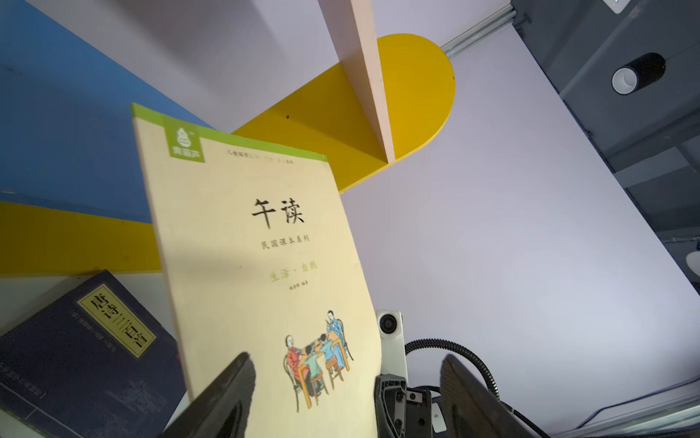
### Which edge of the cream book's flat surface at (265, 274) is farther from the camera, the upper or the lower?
Upper.

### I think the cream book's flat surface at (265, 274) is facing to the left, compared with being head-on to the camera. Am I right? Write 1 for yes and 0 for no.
0

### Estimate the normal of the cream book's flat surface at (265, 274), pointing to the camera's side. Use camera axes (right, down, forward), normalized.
[0.82, -0.33, -0.47]

